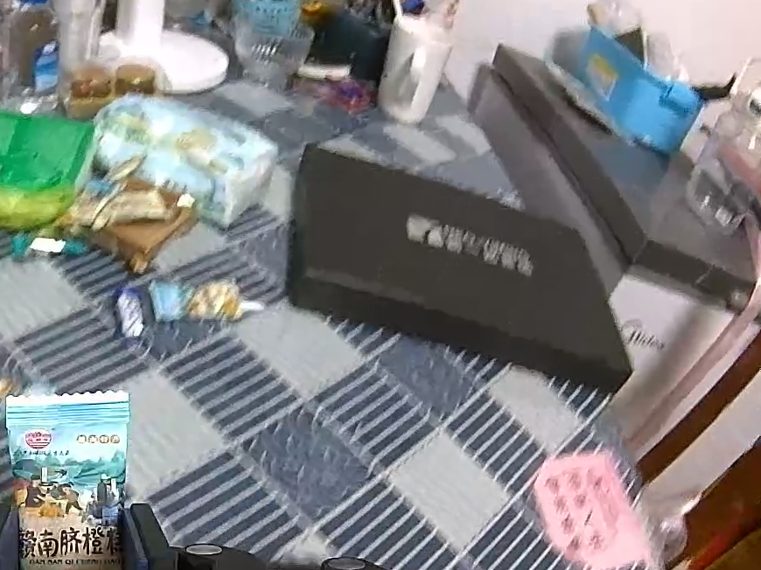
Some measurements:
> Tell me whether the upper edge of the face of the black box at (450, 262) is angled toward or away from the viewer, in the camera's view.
Away
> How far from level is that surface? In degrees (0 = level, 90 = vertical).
1 degree
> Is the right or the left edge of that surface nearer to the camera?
Left
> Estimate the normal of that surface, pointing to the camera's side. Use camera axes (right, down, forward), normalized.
(0.35, -0.72, -0.60)
